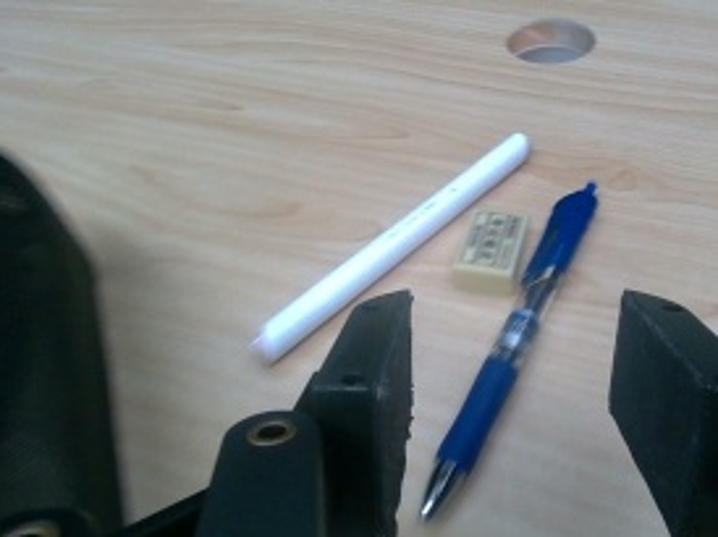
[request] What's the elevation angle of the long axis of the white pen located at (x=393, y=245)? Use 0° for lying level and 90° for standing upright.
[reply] 0 degrees
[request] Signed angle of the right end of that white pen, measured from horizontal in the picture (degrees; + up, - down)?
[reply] 38
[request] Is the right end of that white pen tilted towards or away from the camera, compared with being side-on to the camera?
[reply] Away
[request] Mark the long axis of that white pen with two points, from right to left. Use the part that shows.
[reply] (x=529, y=140) and (x=256, y=352)
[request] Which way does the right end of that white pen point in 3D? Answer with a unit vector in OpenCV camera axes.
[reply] (0.74, -0.58, 0.33)
